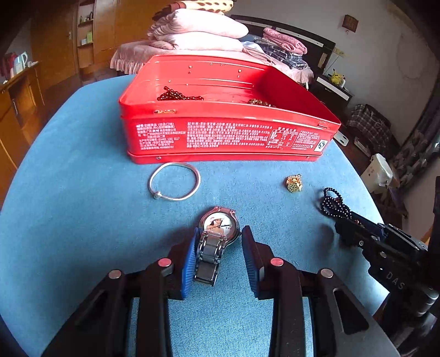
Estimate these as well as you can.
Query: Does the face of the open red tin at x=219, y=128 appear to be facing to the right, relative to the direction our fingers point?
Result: yep
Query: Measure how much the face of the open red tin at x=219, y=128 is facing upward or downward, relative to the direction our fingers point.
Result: 40° down
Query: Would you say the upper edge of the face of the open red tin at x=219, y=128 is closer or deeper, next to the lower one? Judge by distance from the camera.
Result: closer
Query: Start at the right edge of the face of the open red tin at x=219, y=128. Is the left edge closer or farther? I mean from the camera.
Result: closer
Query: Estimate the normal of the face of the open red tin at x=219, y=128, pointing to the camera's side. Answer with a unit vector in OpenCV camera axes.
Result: x=0.19, y=0.78, z=-0.60
